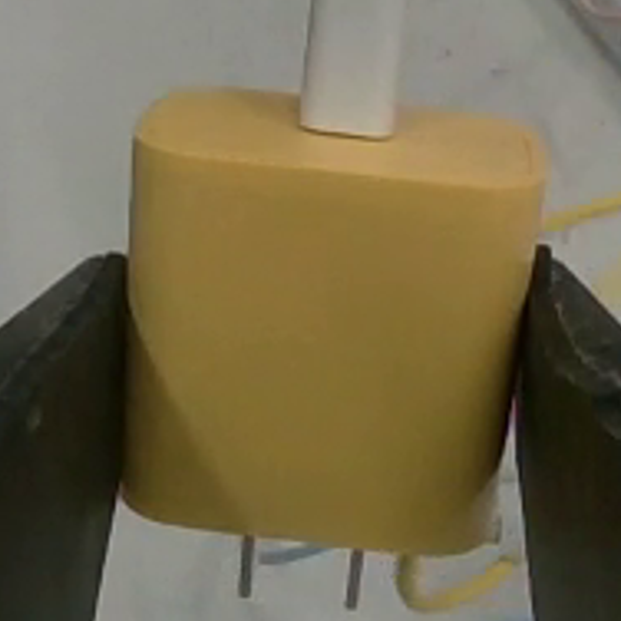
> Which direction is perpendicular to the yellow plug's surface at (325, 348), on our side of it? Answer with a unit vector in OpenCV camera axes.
[-0.06, 0.39, -0.92]
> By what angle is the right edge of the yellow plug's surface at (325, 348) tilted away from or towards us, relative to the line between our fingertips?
Towards by 1 degree.
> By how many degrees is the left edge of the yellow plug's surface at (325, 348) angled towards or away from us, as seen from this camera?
Away by 3 degrees.
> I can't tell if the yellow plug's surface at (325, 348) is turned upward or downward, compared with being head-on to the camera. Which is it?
Down.
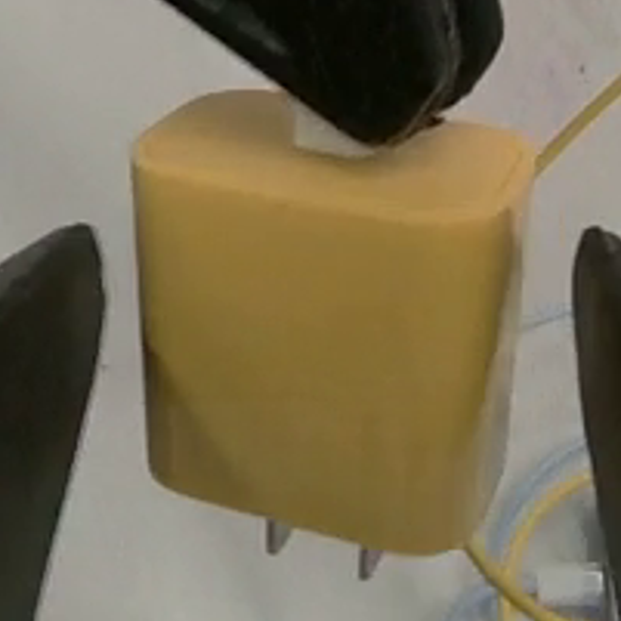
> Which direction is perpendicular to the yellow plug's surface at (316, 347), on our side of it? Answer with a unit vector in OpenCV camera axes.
[-0.31, 0.46, -0.83]
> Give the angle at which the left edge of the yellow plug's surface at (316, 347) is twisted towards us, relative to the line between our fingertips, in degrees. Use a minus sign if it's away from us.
-15
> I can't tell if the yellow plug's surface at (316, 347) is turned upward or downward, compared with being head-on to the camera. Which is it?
Down.
